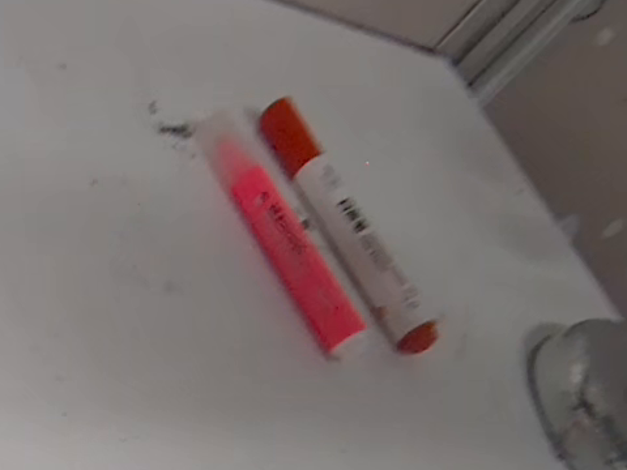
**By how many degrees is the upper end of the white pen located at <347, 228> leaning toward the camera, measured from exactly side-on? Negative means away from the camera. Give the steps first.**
Ends: upper <268, 104>; lower <425, 351>
Axis, lower to upper (right, down, forward): x=-0.51, y=-0.75, z=0.42
Result: -24

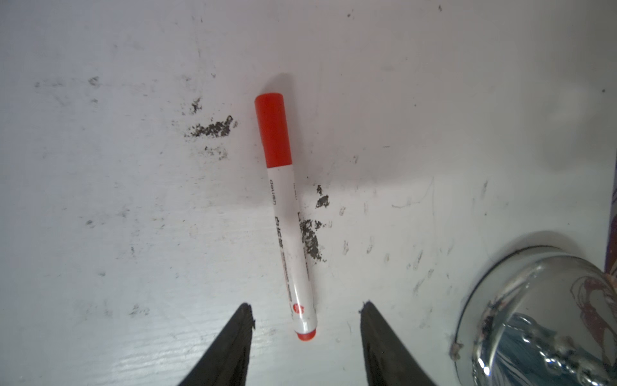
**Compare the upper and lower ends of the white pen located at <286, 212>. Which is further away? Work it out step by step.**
Ends: lower <308, 340>; upper <266, 93>
Axis, upper to lower (right, down, forward): x=0.16, y=0.97, z=0.18
Result: Lower.

